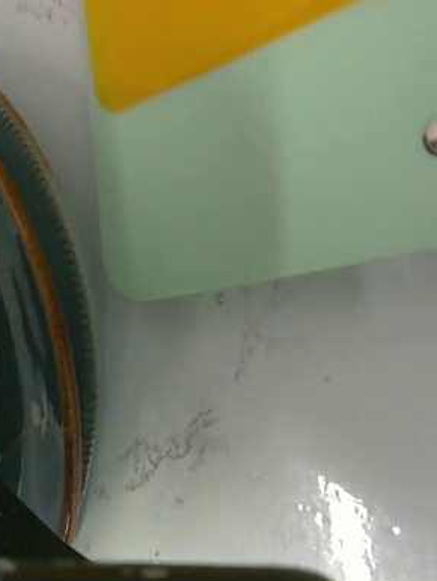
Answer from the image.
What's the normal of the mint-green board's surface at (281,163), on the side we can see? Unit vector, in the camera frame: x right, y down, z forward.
x=-0.51, y=0.04, z=-0.86
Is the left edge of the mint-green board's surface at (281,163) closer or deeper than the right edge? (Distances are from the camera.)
deeper
